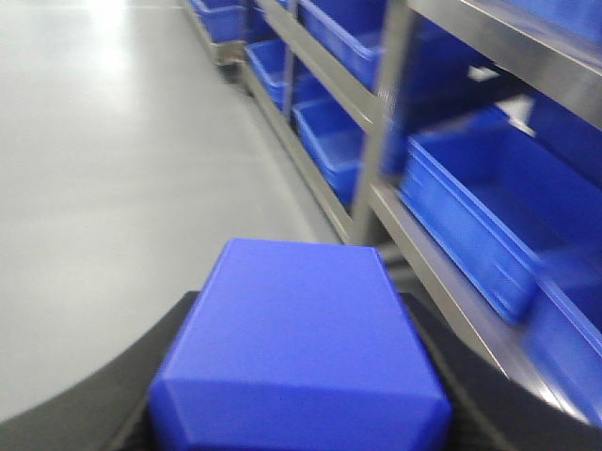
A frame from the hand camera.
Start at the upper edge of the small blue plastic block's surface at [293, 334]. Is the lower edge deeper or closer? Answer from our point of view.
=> closer
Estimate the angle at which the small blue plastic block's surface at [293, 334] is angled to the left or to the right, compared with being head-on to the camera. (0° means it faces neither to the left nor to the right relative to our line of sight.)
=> 6° right
